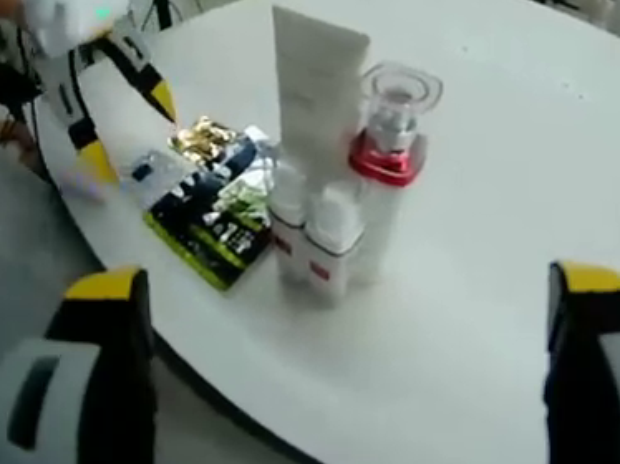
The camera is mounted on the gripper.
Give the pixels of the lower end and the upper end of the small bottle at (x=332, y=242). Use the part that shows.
(x=324, y=302) and (x=341, y=182)

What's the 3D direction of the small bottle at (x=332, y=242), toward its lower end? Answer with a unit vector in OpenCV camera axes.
[-0.05, 0.65, 0.76]

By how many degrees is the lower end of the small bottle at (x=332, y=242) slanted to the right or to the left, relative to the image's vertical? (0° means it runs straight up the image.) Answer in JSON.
{"direction": "left", "degrees": 8}

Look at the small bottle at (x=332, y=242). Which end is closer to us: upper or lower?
the upper end

